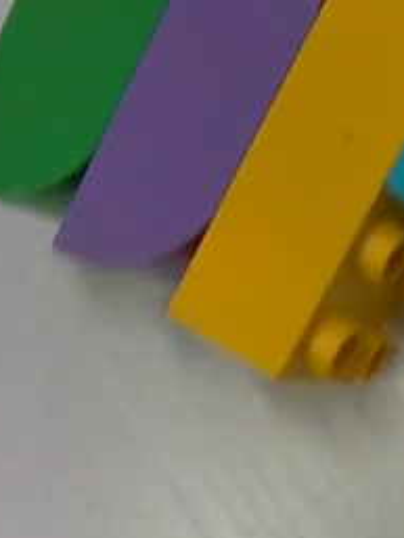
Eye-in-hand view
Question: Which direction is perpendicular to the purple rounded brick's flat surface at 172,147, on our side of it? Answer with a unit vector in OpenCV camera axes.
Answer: x=-0.45, y=-0.12, z=-0.88

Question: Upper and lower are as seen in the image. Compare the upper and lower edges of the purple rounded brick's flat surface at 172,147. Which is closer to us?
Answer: lower

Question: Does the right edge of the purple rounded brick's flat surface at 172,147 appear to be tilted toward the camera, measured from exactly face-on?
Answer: yes

